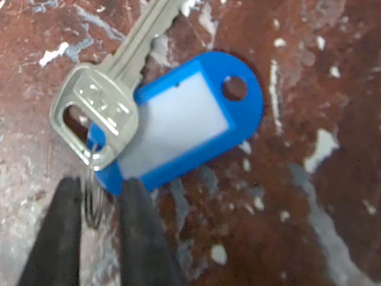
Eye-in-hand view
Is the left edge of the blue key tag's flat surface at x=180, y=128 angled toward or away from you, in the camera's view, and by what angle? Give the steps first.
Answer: Normal (right, down, forward): x=-0.06, y=0.18, z=-0.98
Result: 5° away
